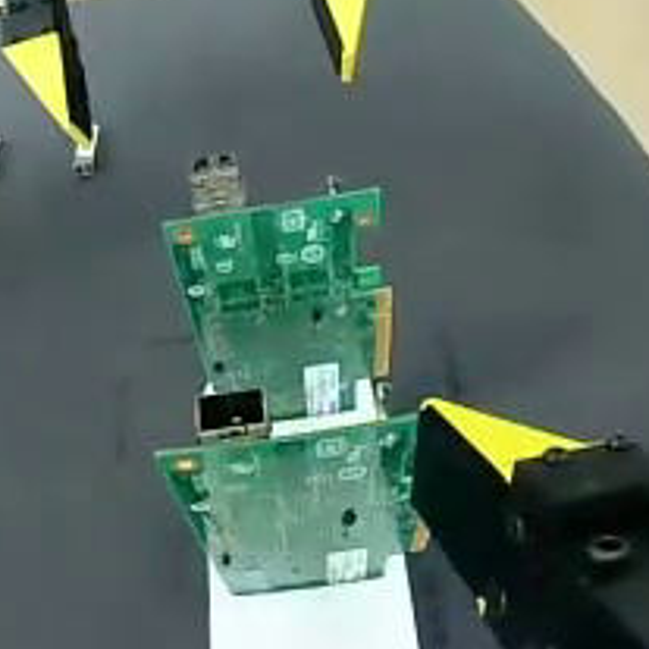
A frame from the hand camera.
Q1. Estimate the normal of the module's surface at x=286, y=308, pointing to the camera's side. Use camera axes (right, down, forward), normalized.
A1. [0.18, 0.76, -0.62]

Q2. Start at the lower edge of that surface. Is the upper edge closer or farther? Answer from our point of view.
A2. closer

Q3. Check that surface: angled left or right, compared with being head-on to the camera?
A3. right

